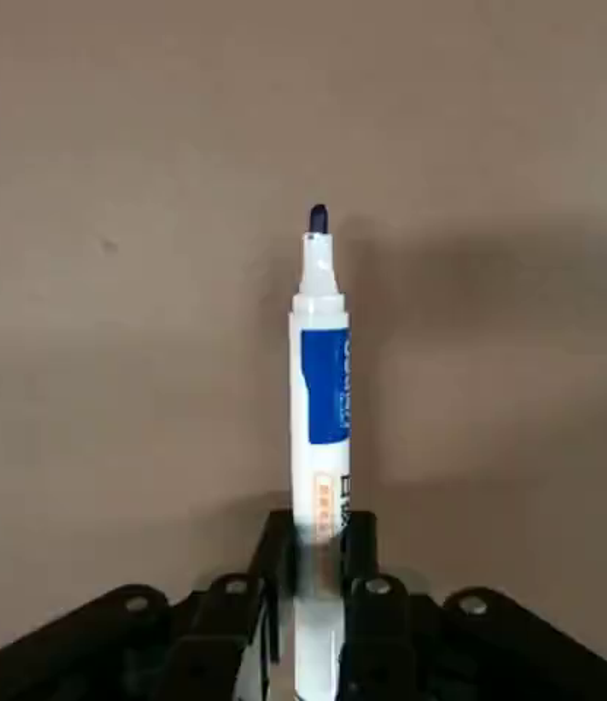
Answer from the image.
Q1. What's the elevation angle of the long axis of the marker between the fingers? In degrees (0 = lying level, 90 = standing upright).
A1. 2°

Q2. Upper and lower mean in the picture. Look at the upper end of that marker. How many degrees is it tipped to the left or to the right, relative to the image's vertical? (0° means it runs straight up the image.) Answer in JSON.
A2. {"direction": "none", "degrees": 0}

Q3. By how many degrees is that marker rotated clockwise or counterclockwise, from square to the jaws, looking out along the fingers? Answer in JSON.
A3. {"direction": "none", "degrees": 0}

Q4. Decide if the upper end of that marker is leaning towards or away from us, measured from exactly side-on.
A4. Towards

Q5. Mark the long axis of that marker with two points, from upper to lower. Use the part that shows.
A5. (317,205) and (320,700)

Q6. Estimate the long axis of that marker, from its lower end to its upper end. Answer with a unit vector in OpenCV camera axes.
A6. (-0.01, -1.00, -0.08)

